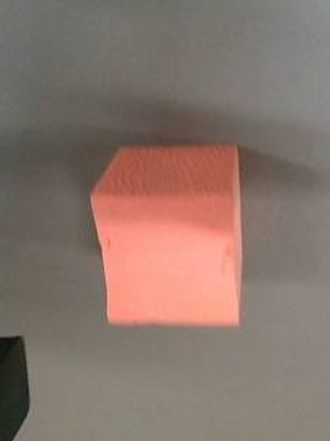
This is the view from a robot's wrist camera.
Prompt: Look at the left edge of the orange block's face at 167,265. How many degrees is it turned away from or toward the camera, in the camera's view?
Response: 12° away.

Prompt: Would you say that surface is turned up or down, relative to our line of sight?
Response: Down.

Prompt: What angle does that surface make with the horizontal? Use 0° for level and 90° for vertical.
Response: 3°.

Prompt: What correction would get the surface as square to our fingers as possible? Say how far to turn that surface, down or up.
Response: Turn it 10° up.

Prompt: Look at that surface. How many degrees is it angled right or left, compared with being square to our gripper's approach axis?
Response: 5° left.

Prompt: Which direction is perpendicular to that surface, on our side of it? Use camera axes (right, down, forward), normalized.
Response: (-0.18, 0.42, -0.89)

